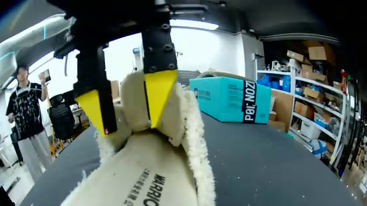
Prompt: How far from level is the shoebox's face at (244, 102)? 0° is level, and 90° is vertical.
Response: 89°.

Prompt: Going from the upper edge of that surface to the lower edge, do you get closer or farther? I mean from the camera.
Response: Farther.

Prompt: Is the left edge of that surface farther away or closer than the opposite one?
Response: Closer.

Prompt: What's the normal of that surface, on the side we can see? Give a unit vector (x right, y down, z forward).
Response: x=0.24, y=0.14, z=-0.96

